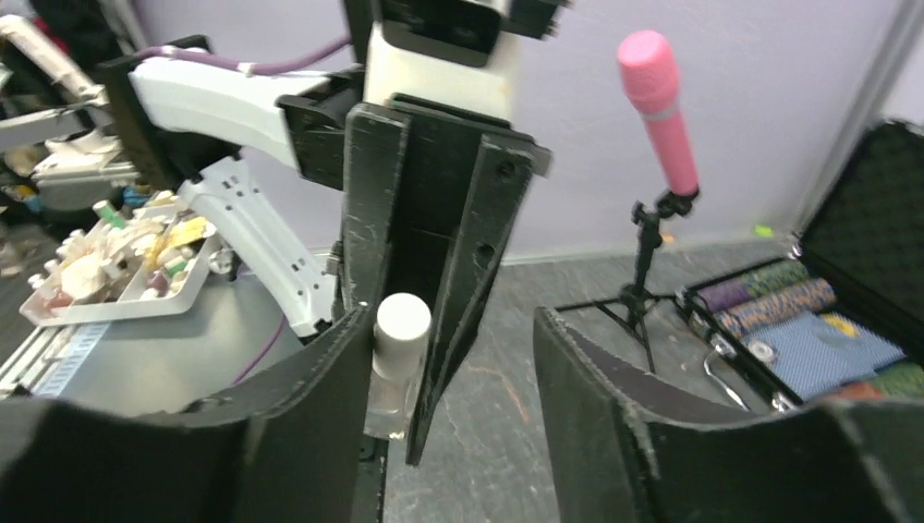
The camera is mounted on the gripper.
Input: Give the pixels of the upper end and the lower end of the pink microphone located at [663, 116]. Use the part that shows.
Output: [637, 31] and [688, 197]
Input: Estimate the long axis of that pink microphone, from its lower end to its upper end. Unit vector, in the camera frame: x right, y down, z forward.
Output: x=-0.52, y=-0.40, z=-0.76
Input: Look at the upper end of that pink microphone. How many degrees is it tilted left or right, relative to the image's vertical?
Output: left by 17 deg
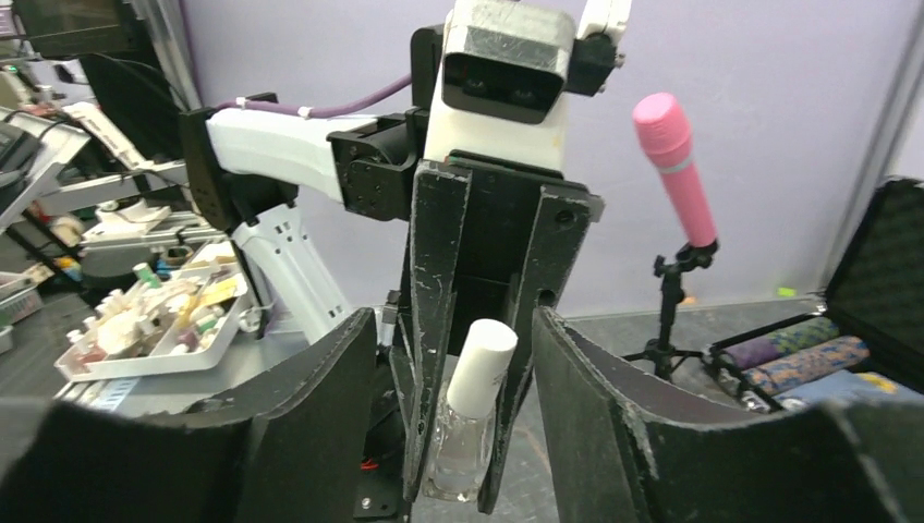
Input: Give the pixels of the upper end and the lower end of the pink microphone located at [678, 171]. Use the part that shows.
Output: [649, 95] and [707, 246]
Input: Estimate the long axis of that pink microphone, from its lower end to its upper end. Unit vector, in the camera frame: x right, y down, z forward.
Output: x=-0.55, y=-0.50, z=-0.67
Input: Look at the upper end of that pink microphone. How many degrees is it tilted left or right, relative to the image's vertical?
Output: left by 21 deg
